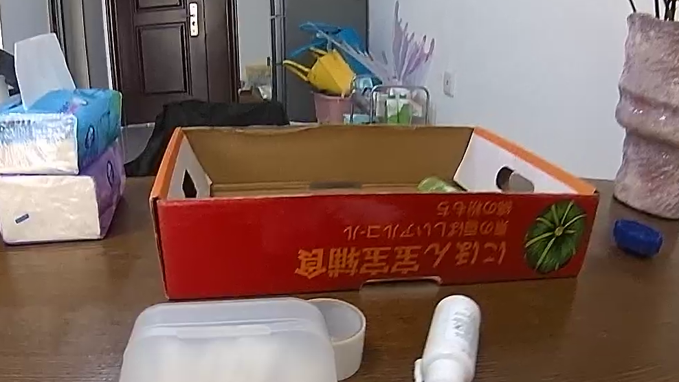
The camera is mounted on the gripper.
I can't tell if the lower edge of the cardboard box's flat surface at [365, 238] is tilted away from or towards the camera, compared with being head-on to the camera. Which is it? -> Away.
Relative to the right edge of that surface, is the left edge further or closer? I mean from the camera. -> Closer.
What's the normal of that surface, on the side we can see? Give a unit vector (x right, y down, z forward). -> x=0.22, y=0.35, z=-0.91
